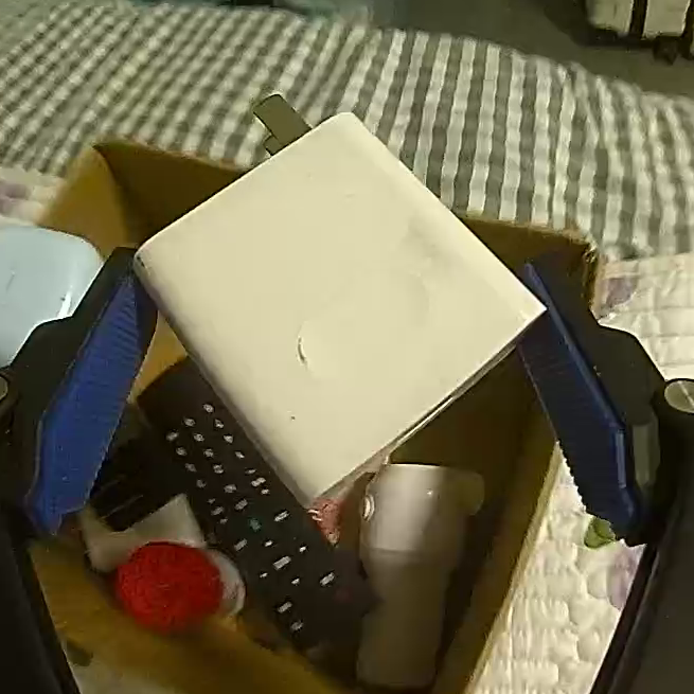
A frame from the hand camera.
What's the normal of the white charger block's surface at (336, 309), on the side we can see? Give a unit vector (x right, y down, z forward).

x=-0.02, y=-0.24, z=-0.97

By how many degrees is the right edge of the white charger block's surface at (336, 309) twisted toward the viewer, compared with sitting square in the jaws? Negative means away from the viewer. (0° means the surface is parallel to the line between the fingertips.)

2

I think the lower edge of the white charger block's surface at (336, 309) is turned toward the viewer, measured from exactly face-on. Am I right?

Yes.

